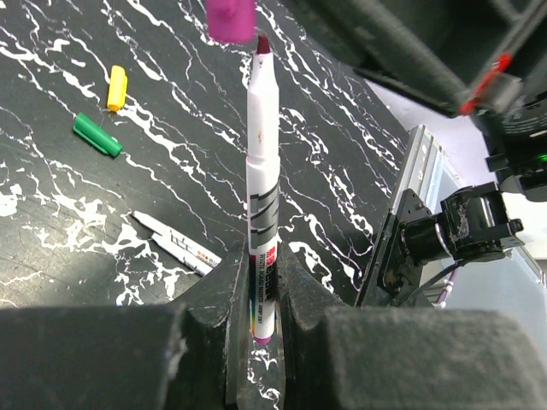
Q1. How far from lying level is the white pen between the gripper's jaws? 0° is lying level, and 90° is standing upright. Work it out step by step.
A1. Ends: lower x=263, y=343; upper x=264, y=35
Axis, upper to lower (right, down, forward): x=-0.02, y=0.81, z=0.59
Up: x=0.59, y=-0.33, z=-0.74
Result: 45 degrees

